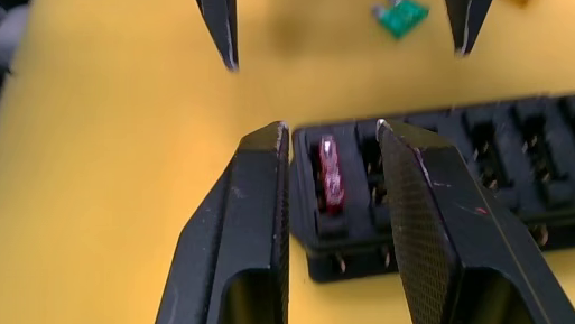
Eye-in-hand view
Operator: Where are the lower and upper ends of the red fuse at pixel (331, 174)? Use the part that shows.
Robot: (336, 214) and (325, 135)
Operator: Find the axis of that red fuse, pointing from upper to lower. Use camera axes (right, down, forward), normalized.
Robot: x=0.10, y=0.95, z=-0.29
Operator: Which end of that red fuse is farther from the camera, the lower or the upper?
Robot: the upper end
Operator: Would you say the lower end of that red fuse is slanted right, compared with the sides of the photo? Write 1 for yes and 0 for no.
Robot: 1
